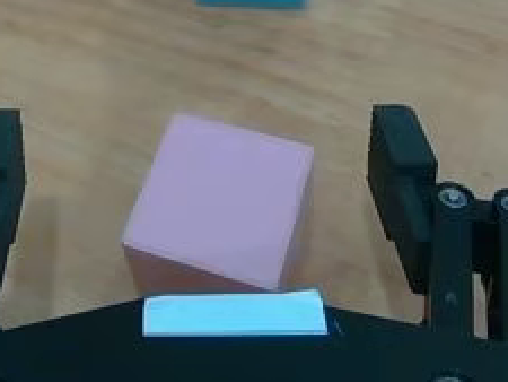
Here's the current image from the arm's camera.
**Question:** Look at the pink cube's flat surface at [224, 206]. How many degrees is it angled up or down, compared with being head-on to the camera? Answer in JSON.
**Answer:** {"direction": "up", "degrees": 29}

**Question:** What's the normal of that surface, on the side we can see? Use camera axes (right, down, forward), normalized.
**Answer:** (-0.03, -0.50, -0.87)

